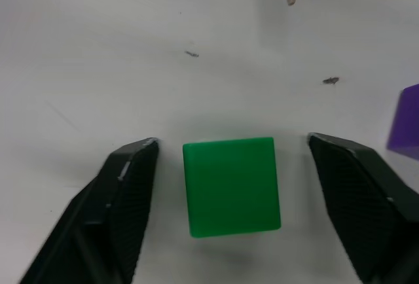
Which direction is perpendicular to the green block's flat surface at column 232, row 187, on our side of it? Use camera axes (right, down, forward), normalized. x=0.05, y=-0.04, z=-1.00
